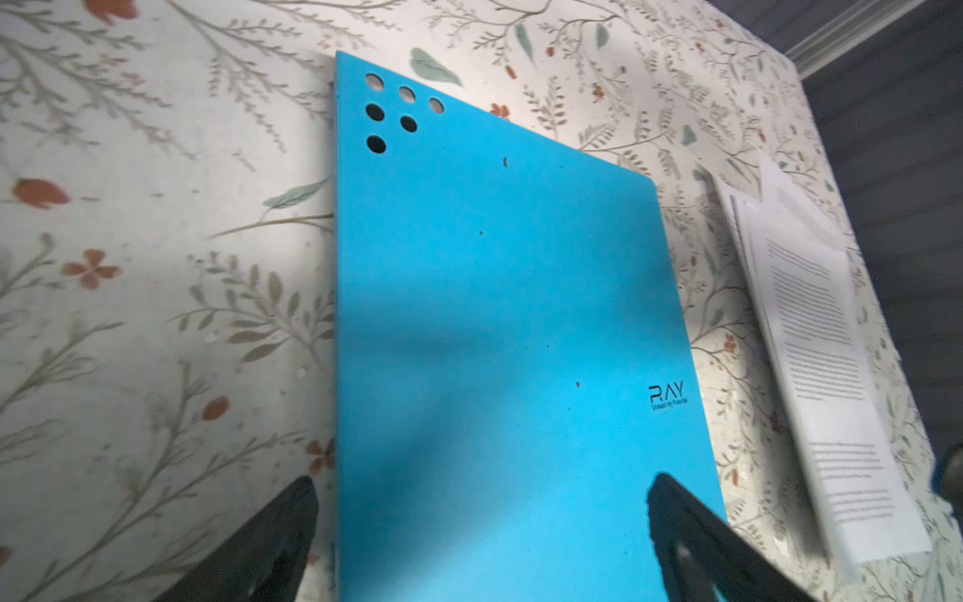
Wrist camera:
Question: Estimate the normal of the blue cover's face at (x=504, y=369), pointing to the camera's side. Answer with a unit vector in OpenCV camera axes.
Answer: [0.48, -0.23, -0.84]

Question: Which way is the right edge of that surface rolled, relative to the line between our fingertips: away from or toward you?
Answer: away from me

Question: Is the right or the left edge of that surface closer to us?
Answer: the left edge

